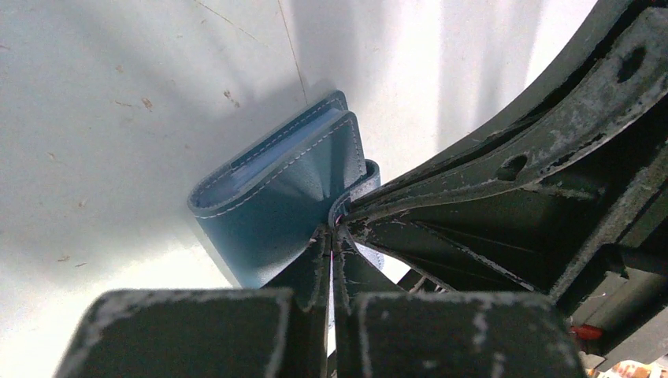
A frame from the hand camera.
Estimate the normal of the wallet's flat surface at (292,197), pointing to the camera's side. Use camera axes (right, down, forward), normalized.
[0.67, 0.34, -0.66]
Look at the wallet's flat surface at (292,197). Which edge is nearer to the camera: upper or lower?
upper
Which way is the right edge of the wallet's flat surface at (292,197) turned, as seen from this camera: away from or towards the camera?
away
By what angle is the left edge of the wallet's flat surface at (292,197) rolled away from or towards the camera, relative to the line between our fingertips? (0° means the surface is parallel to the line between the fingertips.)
43° towards
